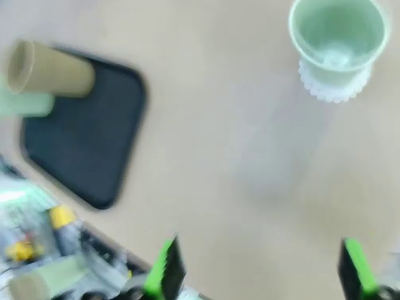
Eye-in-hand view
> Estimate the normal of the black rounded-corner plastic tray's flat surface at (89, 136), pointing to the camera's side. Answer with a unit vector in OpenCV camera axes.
x=-0.40, y=0.03, z=-0.92
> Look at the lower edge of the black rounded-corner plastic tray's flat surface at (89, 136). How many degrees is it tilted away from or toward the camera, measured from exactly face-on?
0 degrees
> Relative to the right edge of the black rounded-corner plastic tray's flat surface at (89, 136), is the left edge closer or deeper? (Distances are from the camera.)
deeper
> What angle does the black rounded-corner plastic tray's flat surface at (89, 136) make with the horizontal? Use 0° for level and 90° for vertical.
1 degree
